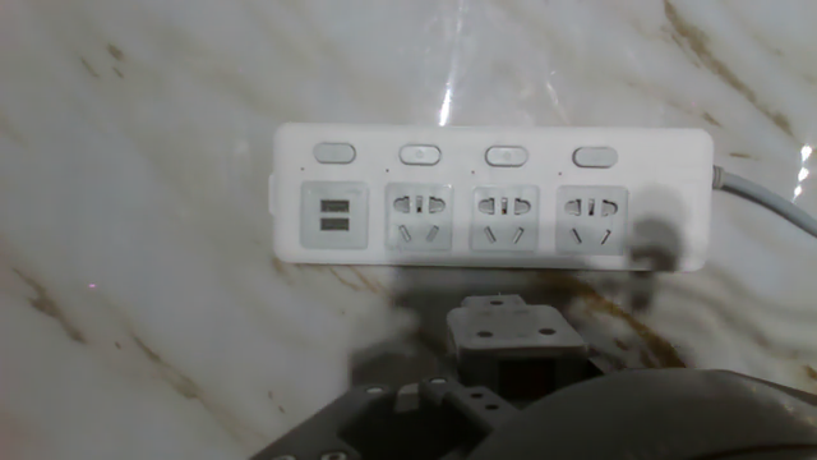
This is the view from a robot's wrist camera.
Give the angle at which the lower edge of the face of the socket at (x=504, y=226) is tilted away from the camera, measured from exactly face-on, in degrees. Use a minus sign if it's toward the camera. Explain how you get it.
Normal (right, down, forward): [-0.03, 0.08, -1.00]
Result: 4
